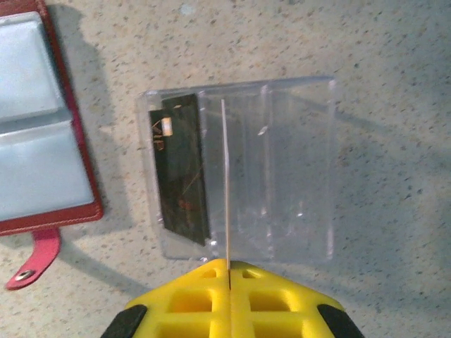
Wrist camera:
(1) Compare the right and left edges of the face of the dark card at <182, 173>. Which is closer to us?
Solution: the right edge
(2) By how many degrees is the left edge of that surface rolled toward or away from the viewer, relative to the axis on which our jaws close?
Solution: 39 degrees away from the viewer
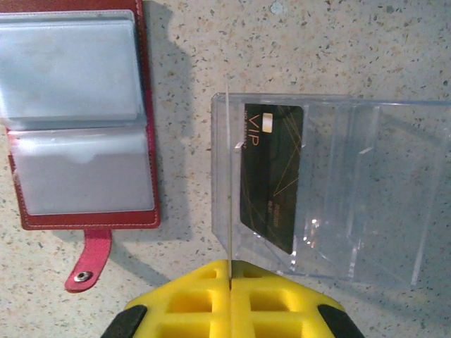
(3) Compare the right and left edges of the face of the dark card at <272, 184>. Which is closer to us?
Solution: the right edge
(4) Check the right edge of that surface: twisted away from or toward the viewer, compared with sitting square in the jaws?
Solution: toward the viewer
